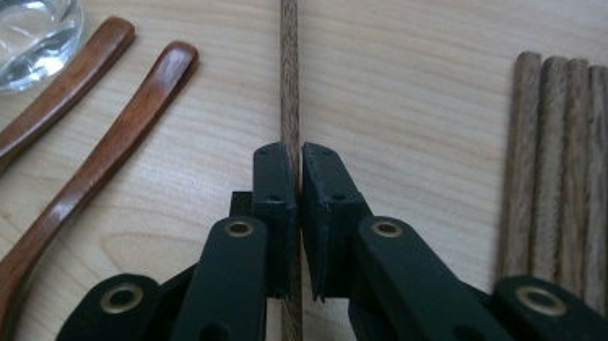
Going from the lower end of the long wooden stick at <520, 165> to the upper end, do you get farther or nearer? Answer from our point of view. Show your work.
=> Ends: upper <528, 52>; lower <513, 279>
Axis, lower to upper (right, down, forward): x=0.30, y=-0.88, z=0.38
Result: Farther.
